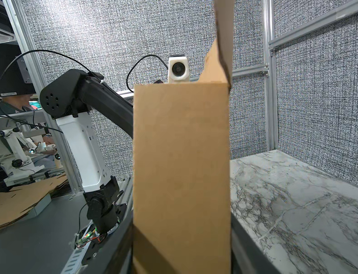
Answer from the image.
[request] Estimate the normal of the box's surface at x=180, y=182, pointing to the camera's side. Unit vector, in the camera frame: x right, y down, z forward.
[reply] [-0.09, -0.01, -1.00]
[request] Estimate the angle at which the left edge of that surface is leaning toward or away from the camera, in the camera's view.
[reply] 5 degrees away from the camera
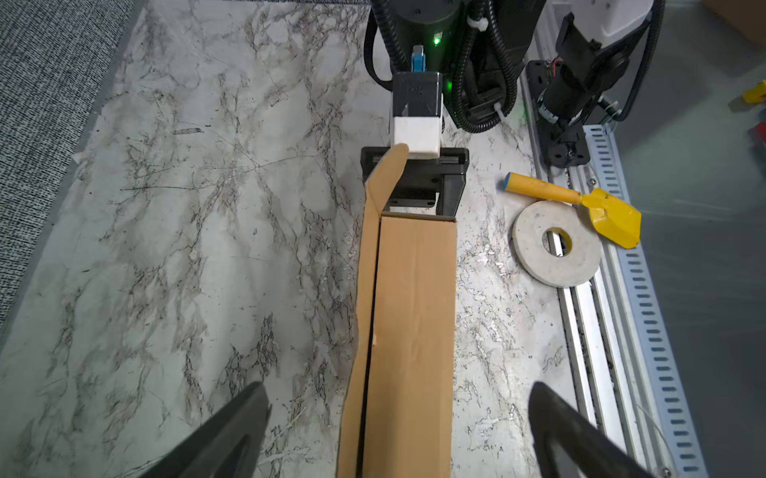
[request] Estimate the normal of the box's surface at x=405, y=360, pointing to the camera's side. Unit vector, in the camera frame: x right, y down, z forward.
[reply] [0.04, -0.23, -0.97]
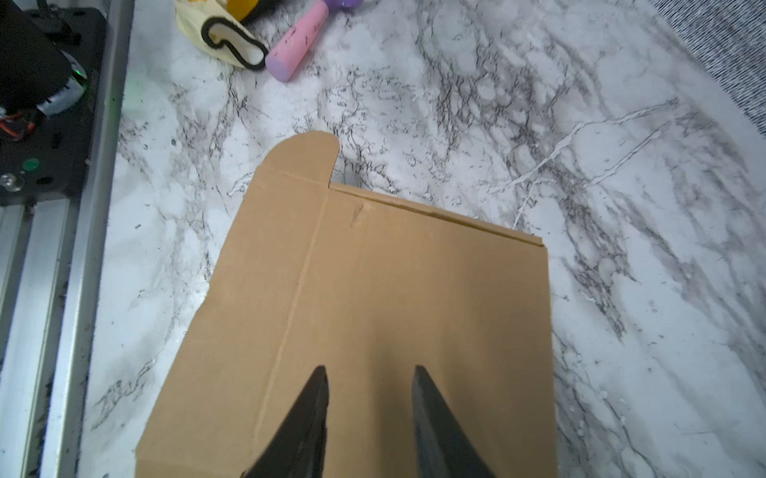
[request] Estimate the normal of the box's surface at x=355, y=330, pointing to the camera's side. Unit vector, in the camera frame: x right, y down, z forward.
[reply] [0.17, -0.34, -0.92]
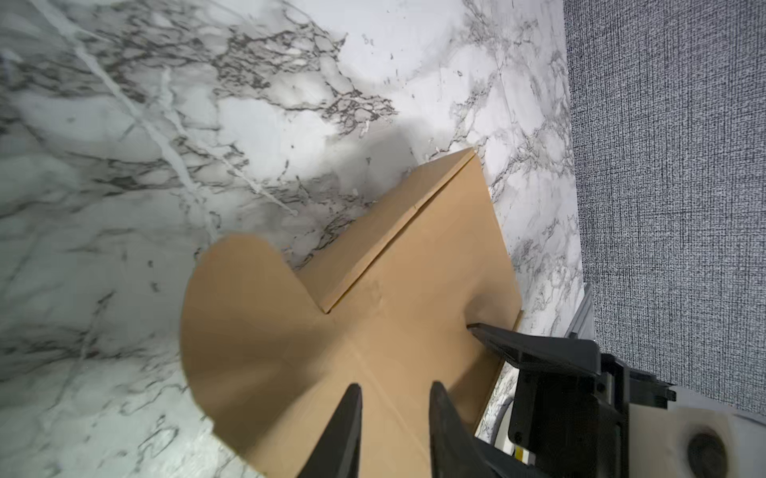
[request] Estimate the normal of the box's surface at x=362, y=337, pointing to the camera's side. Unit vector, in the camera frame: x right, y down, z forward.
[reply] [0.67, -0.02, -0.74]
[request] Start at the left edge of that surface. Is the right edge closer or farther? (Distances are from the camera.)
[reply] farther
